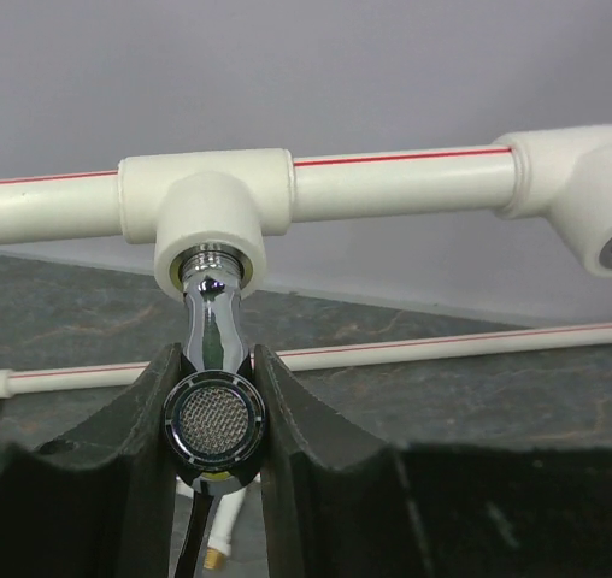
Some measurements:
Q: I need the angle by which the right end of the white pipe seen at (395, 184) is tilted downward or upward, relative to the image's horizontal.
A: 5 degrees up
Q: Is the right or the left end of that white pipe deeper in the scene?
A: right
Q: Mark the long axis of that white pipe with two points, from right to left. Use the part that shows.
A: (515, 174) and (291, 193)
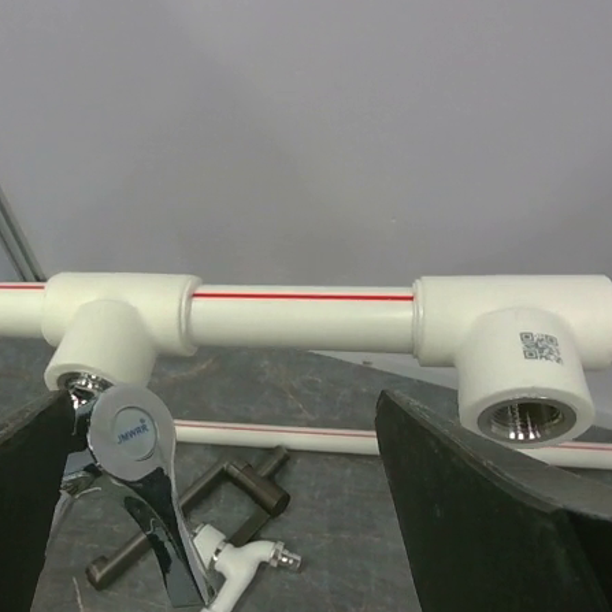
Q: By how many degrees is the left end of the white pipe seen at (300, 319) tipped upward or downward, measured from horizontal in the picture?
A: 2 degrees up
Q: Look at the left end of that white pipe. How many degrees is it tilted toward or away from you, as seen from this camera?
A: 8 degrees away
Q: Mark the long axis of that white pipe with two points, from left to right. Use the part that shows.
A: (191, 315) and (413, 323)
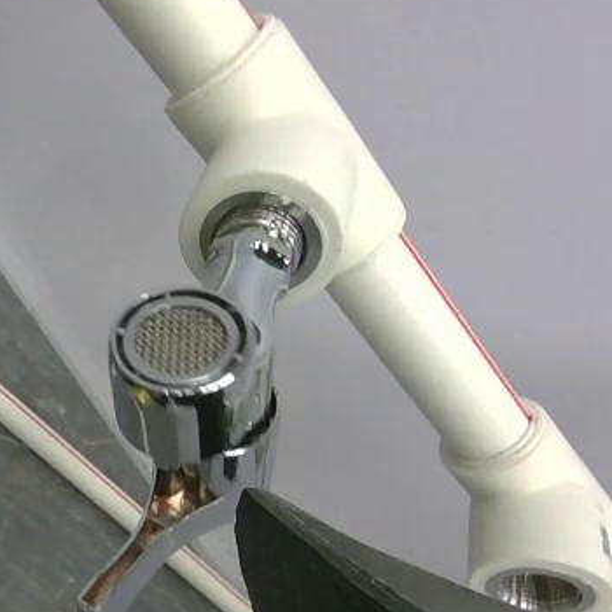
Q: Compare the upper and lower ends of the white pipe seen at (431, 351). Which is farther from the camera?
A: lower
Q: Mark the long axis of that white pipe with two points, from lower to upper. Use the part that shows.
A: (503, 451) and (364, 258)
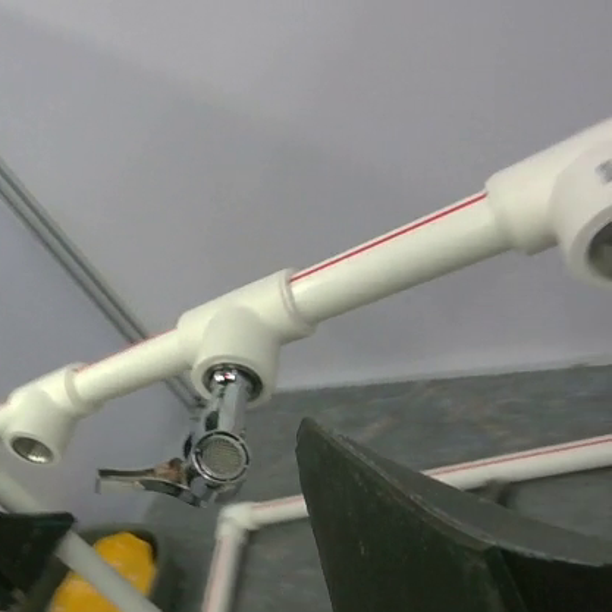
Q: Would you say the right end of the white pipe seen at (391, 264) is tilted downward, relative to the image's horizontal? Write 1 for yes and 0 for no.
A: 0
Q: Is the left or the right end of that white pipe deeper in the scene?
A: left
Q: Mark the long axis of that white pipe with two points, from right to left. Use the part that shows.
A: (499, 217) and (297, 306)
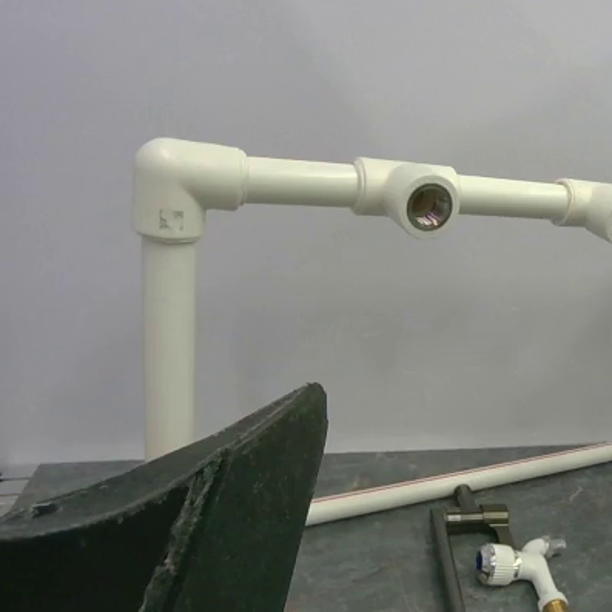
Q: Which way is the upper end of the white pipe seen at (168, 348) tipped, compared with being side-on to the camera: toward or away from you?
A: toward
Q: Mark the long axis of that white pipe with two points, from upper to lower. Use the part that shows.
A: (169, 239) and (167, 458)
